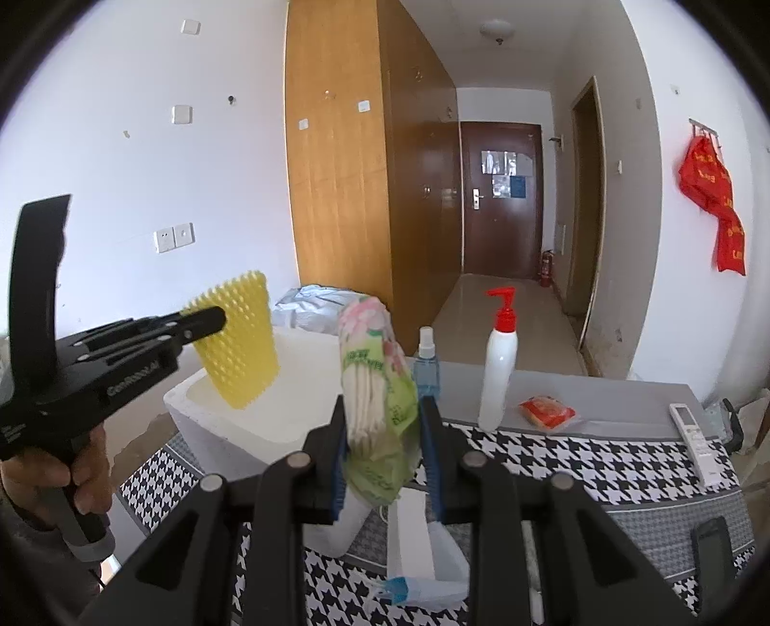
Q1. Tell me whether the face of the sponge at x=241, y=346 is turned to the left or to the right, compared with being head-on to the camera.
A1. To the right

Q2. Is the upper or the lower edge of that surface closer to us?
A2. The upper edge

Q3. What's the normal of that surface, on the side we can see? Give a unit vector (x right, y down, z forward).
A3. [0.82, 0.30, -0.49]

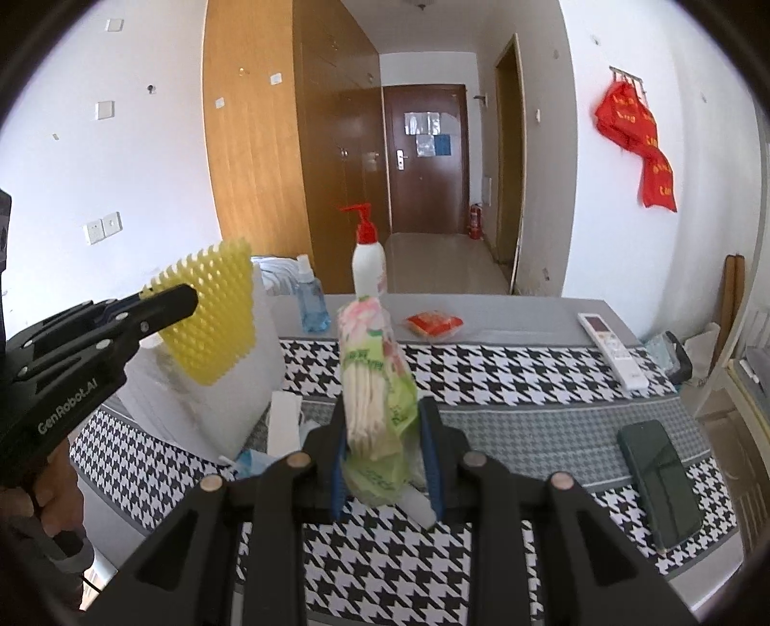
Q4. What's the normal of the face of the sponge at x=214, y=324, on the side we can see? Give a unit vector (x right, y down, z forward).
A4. [0.78, 0.44, -0.44]

